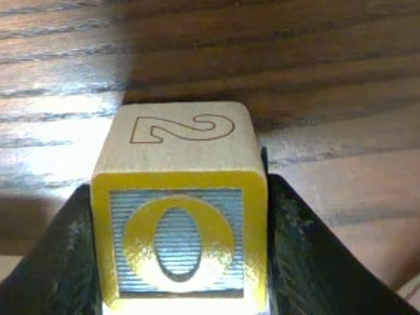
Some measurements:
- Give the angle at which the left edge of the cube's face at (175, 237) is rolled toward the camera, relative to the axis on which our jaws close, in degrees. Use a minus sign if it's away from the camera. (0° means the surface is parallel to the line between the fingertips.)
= -3
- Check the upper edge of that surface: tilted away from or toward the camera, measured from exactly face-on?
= Toward.
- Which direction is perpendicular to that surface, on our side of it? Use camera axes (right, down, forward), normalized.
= [0.03, 0.43, -0.90]
